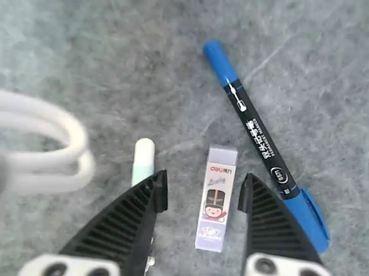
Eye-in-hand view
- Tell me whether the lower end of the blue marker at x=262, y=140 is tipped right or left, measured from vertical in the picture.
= right
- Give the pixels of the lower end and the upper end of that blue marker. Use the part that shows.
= x=325, y=251 and x=207, y=42
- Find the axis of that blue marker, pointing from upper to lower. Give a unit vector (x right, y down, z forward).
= [0.50, 0.86, 0.05]
